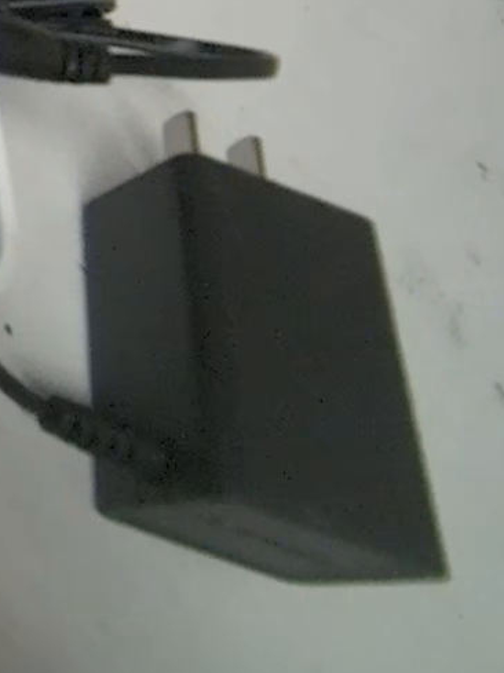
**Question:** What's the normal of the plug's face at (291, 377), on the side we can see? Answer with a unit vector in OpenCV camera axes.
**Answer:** x=0.71, y=-0.25, z=-0.66

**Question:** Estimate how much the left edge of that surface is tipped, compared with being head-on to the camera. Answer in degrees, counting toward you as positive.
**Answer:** 48

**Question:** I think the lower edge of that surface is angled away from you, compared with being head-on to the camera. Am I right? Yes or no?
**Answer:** No.

